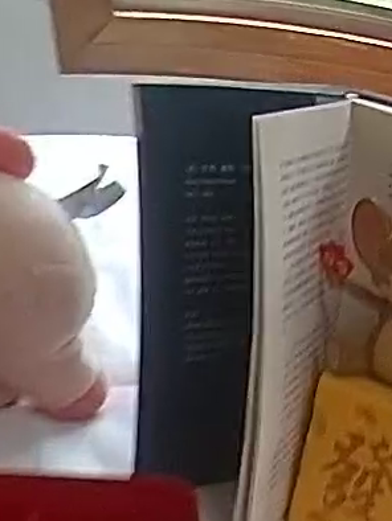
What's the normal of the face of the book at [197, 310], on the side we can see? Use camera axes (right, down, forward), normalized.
(0.51, 0.31, -0.80)
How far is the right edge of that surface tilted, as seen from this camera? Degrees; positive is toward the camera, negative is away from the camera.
-32
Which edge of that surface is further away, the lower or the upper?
lower
